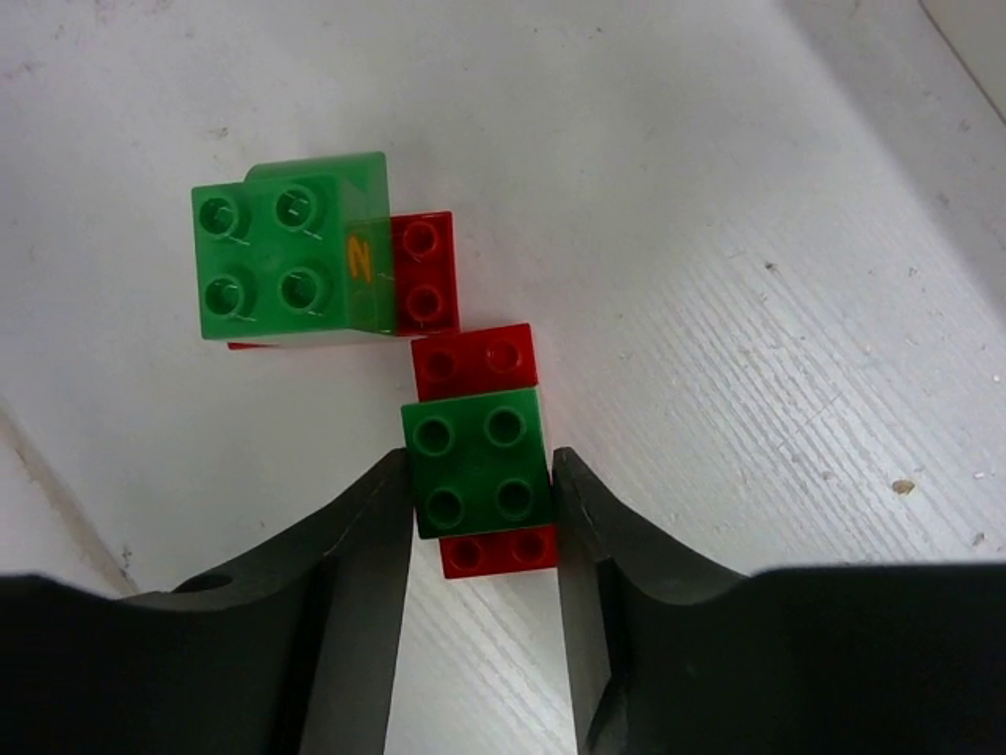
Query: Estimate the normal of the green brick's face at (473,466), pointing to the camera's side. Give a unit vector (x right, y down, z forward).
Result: [-0.05, 0.01, -1.00]
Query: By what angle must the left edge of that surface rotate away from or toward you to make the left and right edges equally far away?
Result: Turn it 6 degrees toward me.
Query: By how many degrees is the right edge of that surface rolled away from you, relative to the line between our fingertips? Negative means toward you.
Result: -2
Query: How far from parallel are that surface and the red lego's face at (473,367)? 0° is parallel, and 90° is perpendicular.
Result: 5 degrees.
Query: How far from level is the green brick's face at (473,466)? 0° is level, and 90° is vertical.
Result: 2 degrees.
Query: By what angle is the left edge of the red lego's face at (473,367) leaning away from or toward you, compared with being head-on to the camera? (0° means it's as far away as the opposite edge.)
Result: 6 degrees away from me.
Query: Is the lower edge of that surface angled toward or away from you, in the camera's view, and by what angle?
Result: 5 degrees toward me.
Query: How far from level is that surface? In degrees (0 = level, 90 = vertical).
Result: 6 degrees.
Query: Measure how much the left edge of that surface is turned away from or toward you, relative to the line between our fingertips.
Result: 2 degrees away from me.
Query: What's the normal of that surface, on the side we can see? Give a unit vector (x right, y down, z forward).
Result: [-0.05, -0.08, -1.00]
